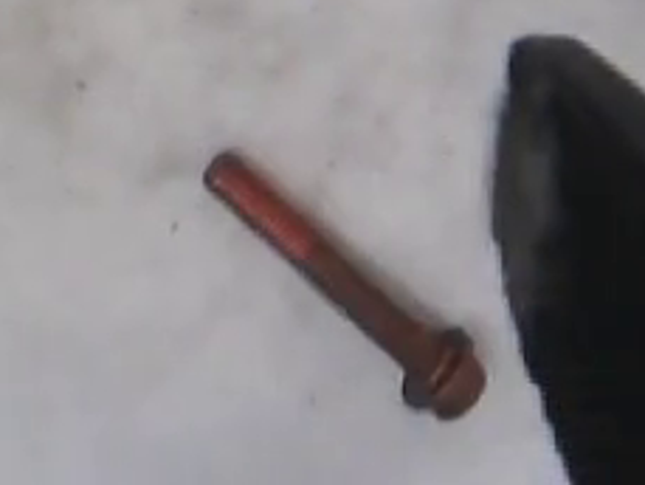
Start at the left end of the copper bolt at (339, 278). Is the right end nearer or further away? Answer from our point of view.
Further away.
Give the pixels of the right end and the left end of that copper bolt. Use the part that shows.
(475, 404) and (213, 161)
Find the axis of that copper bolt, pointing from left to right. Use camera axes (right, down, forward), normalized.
(0.71, 0.62, 0.33)
